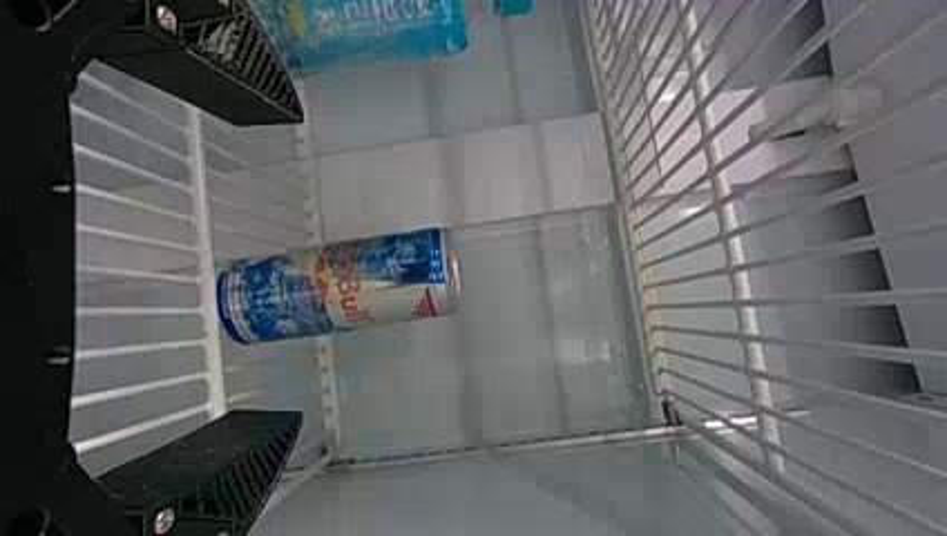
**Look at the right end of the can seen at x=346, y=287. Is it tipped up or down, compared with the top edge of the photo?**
Up.

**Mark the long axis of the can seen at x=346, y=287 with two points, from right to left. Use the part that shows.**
x=459, y=270 and x=218, y=307

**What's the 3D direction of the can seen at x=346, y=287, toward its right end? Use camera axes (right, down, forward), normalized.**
(0.99, -0.15, -0.06)

